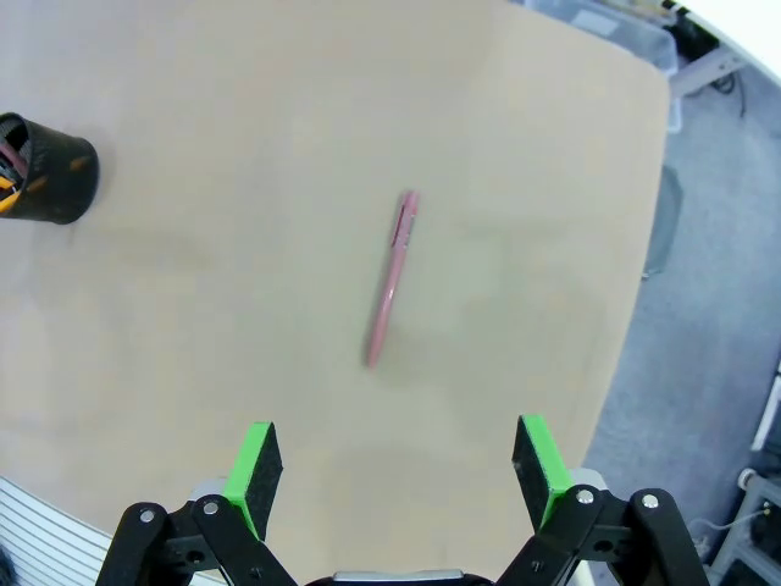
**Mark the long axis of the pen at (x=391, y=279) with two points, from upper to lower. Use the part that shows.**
(x=412, y=191) and (x=370, y=367)

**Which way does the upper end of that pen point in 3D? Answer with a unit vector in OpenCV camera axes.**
(0.23, -0.97, -0.06)

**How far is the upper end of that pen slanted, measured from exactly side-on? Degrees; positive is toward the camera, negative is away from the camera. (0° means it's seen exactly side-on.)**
2

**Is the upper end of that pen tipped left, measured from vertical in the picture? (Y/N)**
N

